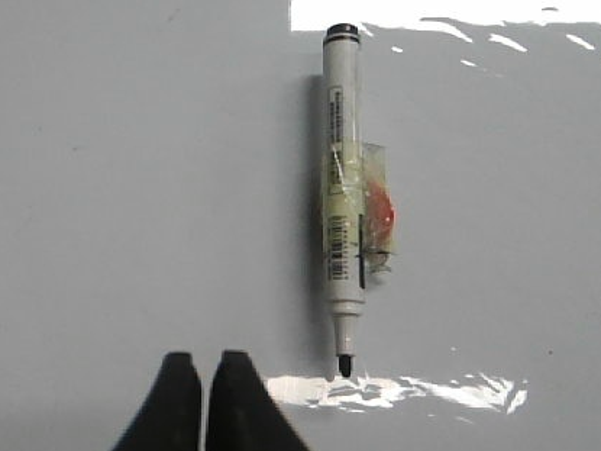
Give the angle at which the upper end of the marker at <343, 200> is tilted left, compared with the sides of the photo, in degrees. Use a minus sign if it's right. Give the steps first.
Ends: upper <338, 24>; lower <349, 376>
Result: 2
